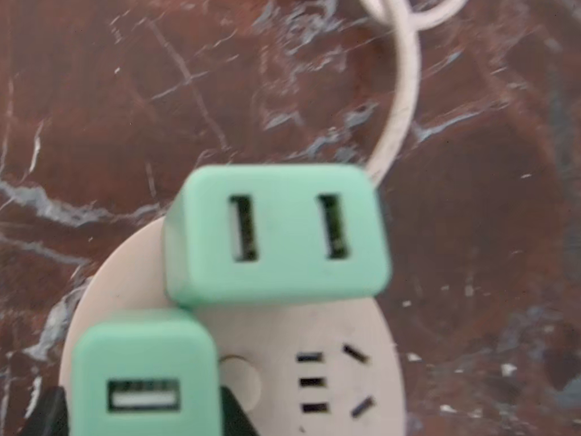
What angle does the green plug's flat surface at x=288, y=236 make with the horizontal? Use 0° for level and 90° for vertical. 2 degrees
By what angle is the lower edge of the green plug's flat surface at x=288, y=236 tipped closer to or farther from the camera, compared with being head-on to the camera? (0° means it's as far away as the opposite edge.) closer to the camera by 10 degrees
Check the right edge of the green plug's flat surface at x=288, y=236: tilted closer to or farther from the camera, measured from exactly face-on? farther from the camera
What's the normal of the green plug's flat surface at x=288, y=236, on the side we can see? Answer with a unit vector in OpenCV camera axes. [0.37, -0.21, -0.90]
